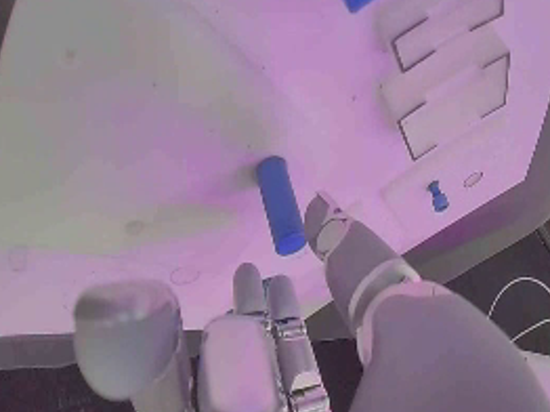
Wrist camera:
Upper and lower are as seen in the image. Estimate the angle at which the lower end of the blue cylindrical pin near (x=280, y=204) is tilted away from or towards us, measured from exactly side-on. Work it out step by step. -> Ends: lower (x=292, y=252); upper (x=268, y=156)
Axis, upper to lower (right, down, forward): [0.24, 0.78, -0.58]
Result: 36 deg towards us
